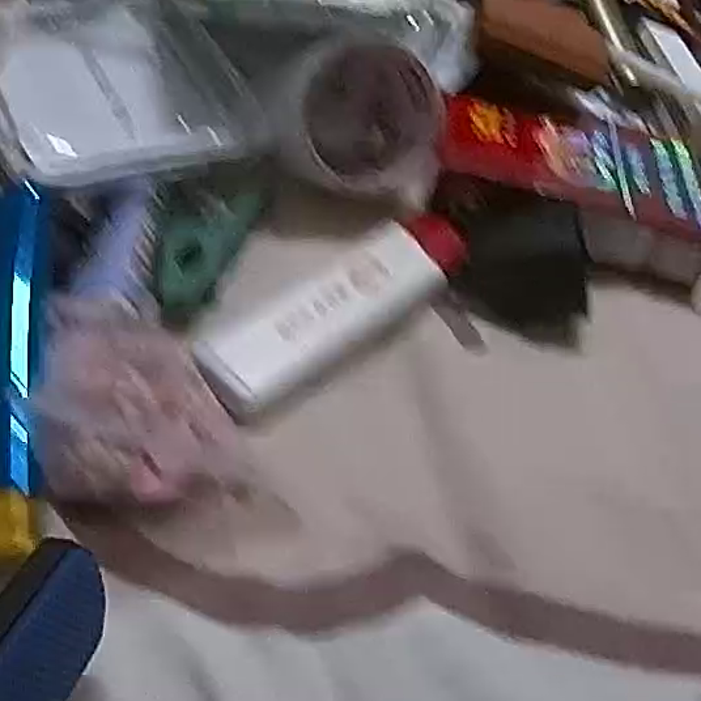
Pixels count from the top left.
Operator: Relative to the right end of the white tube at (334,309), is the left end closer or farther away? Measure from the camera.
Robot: closer
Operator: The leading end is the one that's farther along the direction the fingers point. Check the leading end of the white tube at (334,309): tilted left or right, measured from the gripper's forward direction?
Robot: right
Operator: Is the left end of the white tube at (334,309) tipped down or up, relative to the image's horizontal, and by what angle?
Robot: down by 33°
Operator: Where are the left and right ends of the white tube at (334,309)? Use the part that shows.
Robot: (212,389) and (456,231)
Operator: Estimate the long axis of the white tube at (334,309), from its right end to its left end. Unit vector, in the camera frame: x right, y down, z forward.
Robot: [-0.69, 0.48, -0.54]
